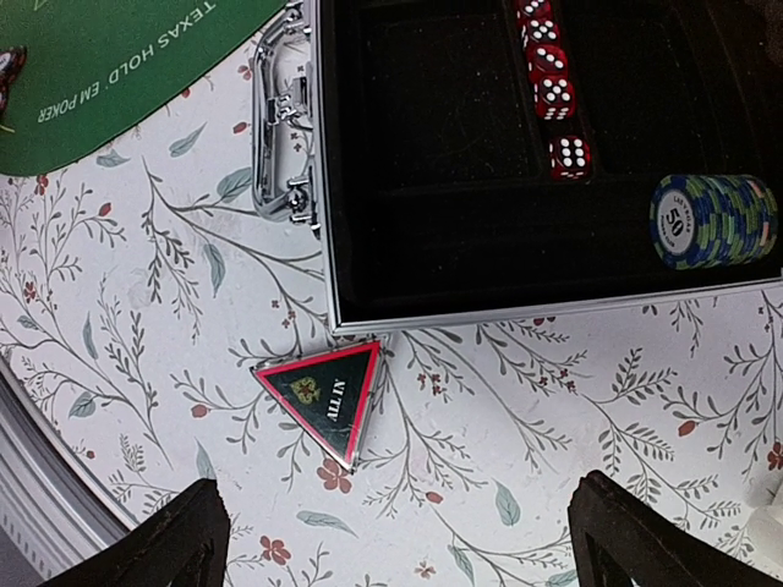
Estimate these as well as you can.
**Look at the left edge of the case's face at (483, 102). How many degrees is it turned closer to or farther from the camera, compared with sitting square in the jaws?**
7 degrees farther

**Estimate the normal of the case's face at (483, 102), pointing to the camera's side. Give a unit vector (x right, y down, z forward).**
[-0.13, -0.01, -0.99]

